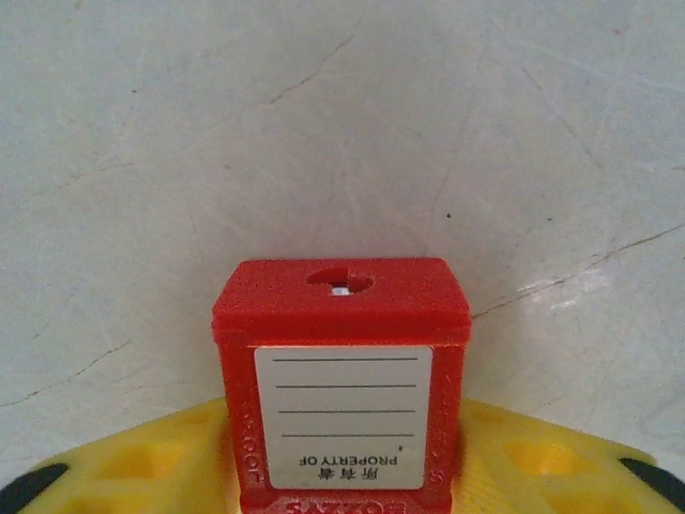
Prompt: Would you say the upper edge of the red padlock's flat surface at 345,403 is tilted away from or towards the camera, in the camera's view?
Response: towards the camera

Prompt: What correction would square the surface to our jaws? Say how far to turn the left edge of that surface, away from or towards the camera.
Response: turn it towards the camera by 2°

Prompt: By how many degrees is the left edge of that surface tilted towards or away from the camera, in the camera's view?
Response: away from the camera by 1°

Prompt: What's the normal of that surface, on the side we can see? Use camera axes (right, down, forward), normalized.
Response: (-0.02, 0.34, -0.94)

